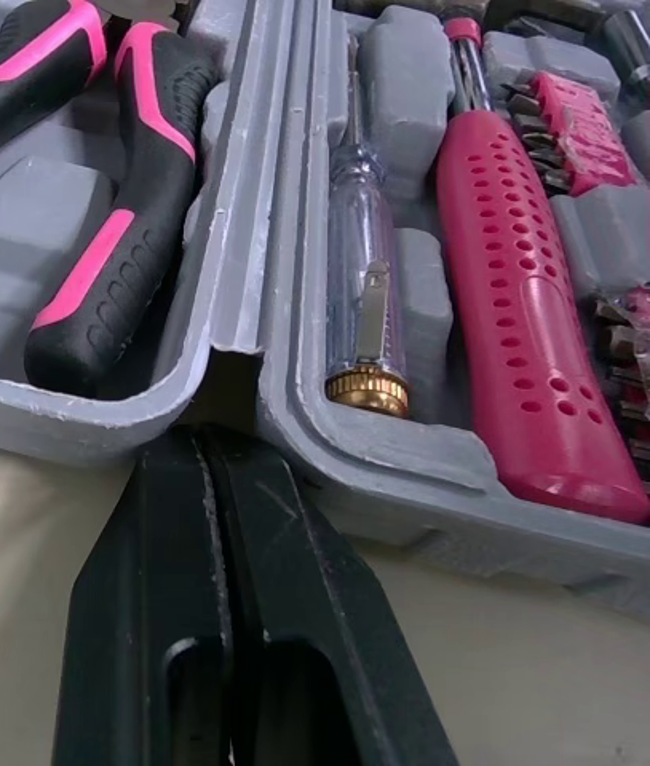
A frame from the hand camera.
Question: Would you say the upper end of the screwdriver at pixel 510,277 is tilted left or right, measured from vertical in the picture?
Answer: Left

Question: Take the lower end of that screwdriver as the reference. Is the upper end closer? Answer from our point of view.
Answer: No

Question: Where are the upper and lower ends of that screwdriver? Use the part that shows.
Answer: 447,22 and 570,528

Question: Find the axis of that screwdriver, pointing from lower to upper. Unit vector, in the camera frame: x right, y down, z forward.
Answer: x=0.01, y=-0.79, z=0.61

